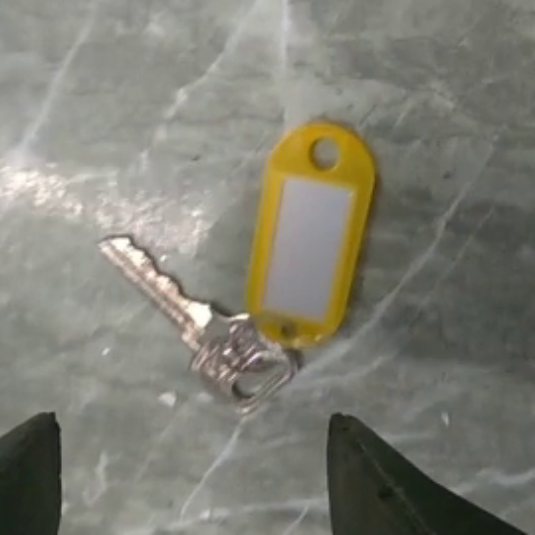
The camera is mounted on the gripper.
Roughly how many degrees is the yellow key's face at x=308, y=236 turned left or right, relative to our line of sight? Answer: 11 degrees left
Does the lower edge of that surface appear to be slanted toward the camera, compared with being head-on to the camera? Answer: nope
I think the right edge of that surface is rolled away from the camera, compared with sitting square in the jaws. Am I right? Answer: nope
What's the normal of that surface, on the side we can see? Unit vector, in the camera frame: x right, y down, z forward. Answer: x=-0.23, y=0.35, z=-0.91
